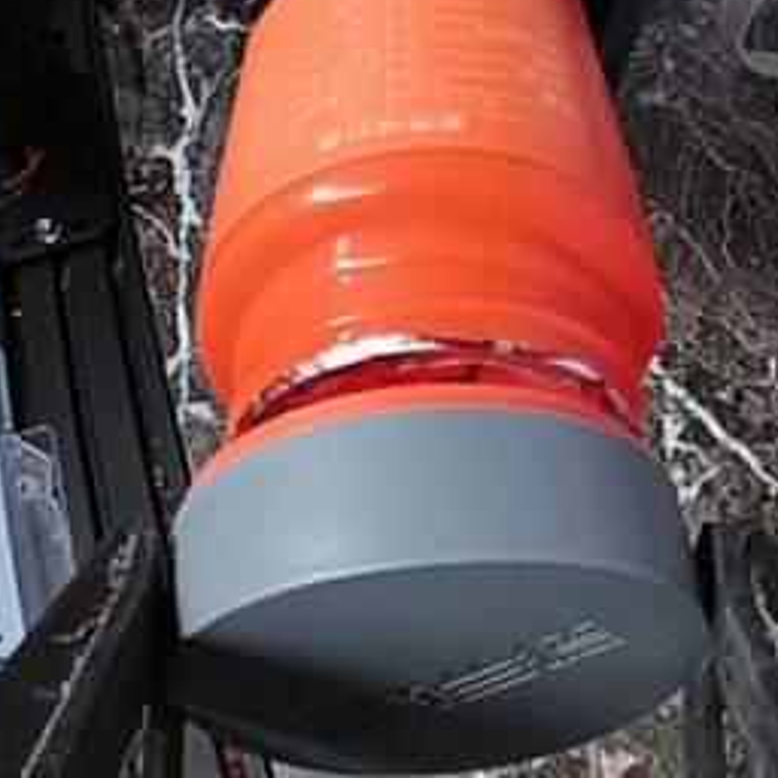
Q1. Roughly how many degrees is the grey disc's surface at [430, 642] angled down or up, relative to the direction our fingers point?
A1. 1 degree down.

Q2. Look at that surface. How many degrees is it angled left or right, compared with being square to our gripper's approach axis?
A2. 5 degrees right.

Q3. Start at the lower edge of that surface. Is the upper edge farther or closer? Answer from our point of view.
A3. Closer.

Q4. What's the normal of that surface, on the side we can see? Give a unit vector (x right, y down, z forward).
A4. (0.06, 0.70, -0.71)

